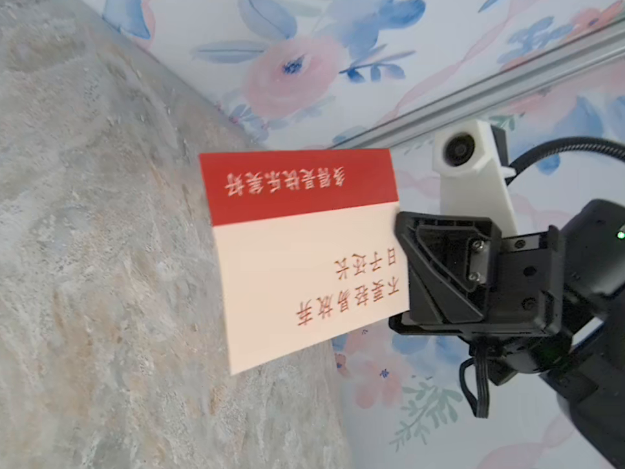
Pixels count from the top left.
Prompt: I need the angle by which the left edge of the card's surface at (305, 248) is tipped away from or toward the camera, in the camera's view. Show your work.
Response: Normal (right, down, forward): [0.74, -0.10, -0.67]
Result: toward by 47°

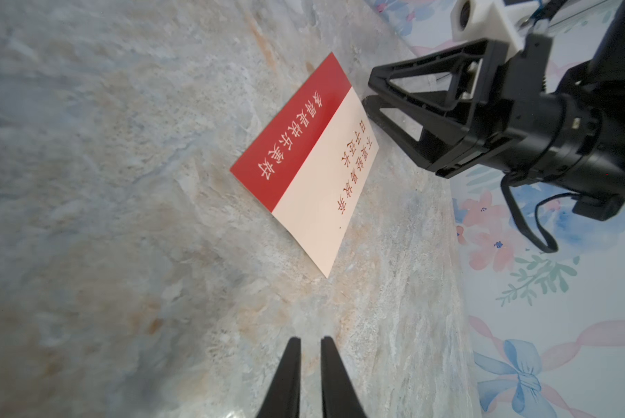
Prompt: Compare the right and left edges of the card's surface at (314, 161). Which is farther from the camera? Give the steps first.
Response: Normal (right, down, forward): [0.69, -0.18, -0.70]
Result: right

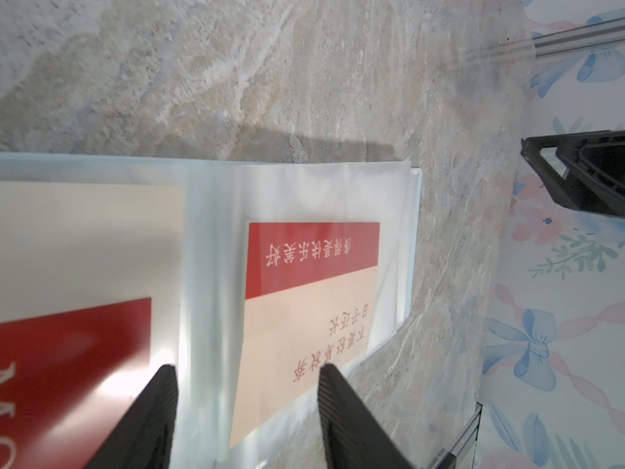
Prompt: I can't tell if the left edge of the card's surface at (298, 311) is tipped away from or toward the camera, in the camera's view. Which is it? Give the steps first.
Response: Normal (right, down, forward): [0.81, 0.17, -0.57]
Result: toward

